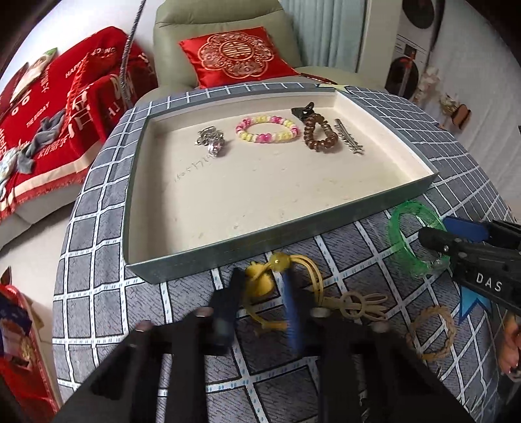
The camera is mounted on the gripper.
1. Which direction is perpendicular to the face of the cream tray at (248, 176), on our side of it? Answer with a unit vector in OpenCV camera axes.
x=0.01, y=-0.60, z=-0.80
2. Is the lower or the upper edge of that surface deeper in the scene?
upper
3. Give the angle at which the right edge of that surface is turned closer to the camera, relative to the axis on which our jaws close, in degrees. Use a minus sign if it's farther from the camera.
0
